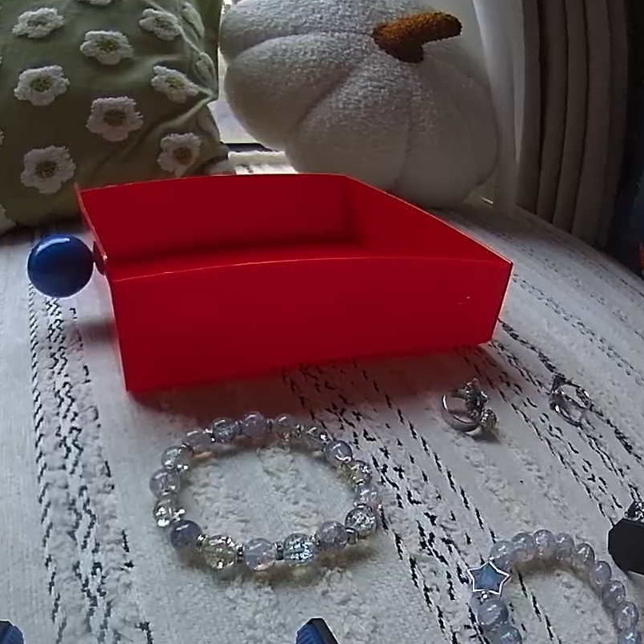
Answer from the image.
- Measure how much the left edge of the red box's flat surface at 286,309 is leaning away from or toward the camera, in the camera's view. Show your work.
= Normal (right, down, forward): (0.44, 0.48, -0.75)
Result: 27° toward
